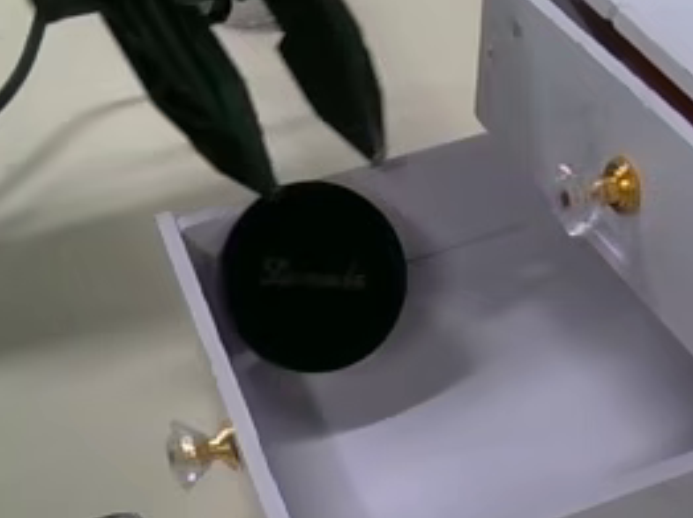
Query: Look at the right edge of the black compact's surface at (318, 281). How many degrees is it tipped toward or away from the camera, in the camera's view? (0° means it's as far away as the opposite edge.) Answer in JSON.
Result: {"direction": "away", "degrees": 4}
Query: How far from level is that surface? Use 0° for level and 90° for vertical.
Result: 50 degrees.
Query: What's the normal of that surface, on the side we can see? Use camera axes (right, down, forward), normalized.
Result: (0.10, -0.01, -1.00)
